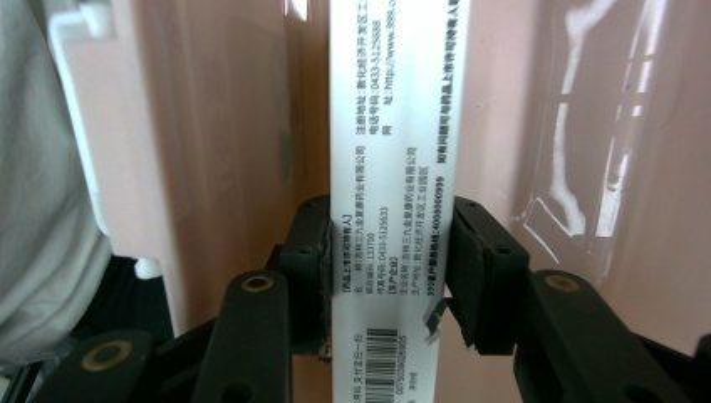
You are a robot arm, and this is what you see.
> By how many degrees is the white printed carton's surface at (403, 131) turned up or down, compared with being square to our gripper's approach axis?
2 degrees up
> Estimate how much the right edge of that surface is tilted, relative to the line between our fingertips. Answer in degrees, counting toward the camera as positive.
0
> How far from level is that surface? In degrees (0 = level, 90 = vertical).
9 degrees
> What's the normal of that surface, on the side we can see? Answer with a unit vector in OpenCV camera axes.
[0.01, 0.26, -0.97]
